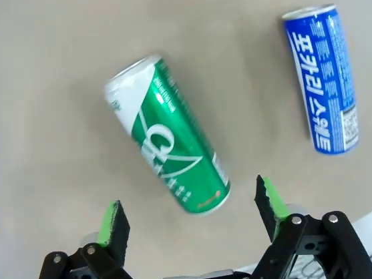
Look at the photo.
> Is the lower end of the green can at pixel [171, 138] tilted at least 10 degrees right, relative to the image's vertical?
Yes
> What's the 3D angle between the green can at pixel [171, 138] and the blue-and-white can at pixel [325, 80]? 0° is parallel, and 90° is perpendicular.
4 degrees
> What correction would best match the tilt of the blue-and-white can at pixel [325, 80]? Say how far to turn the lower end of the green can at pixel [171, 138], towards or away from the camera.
0 degrees
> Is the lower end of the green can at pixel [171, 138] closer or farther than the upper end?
Farther
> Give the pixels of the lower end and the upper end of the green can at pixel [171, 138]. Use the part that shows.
[214, 210] and [128, 66]
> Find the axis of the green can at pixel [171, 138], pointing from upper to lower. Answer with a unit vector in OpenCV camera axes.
[0.45, 0.80, 0.39]
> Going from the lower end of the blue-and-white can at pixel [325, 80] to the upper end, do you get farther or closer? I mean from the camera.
Closer
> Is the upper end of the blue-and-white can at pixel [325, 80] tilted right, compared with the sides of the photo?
No
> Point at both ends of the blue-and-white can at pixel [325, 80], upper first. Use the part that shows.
[304, 7] and [337, 154]
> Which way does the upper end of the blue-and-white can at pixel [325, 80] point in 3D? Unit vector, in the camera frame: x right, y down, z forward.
[-0.40, -0.84, -0.38]
